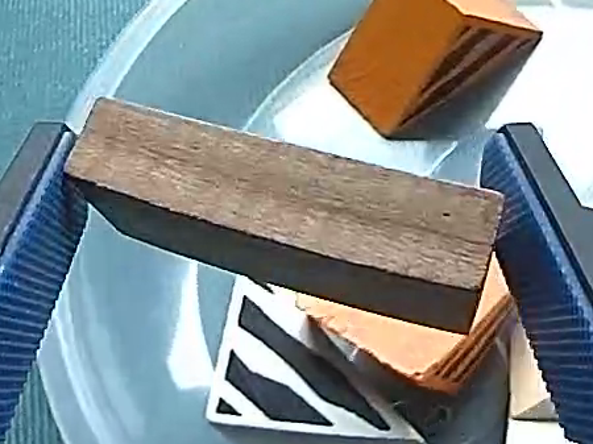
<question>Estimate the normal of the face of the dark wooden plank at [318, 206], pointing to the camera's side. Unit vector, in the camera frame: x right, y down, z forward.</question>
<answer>[-0.16, -0.30, -0.94]</answer>
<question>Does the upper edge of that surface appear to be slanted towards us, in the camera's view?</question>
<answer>nope</answer>
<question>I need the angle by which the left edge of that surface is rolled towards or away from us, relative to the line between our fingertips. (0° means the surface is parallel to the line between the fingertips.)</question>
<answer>away from us by 10 degrees</answer>
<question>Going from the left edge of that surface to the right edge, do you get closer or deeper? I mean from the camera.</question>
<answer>closer</answer>
